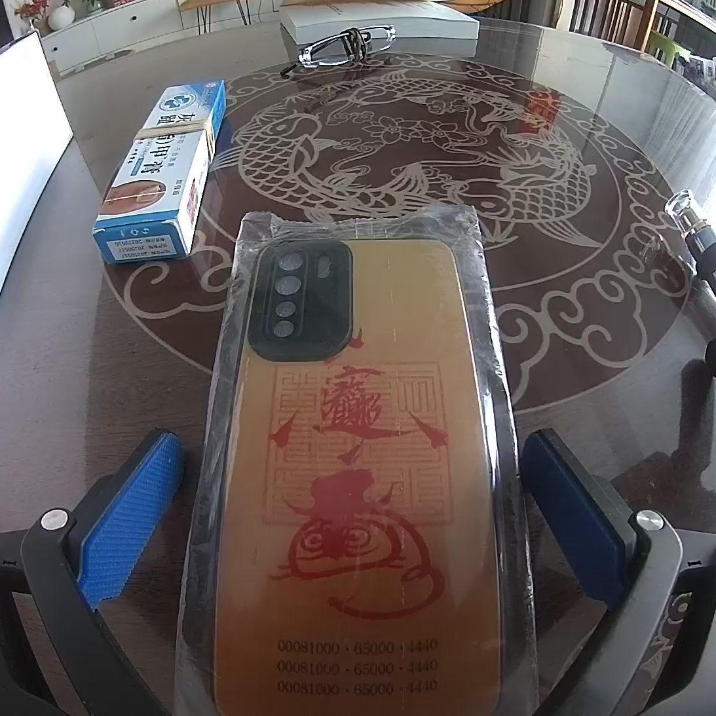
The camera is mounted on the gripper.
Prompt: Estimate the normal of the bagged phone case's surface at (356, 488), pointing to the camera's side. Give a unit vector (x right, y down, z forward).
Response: [0.00, -0.51, -0.86]

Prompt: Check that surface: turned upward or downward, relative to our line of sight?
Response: upward

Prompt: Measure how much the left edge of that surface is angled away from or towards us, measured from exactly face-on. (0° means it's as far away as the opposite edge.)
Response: 0°

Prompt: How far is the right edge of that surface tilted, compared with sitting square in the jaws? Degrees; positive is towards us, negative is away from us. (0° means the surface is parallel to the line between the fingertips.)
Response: 2

